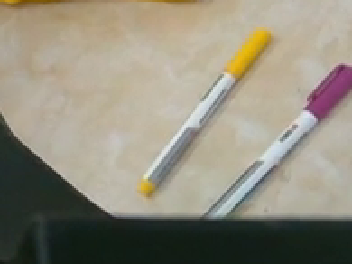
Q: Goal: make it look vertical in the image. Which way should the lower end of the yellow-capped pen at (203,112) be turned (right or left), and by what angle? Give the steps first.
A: Ends: lower (142,193); upper (264,29)
Result: Turn it 37 degrees right.
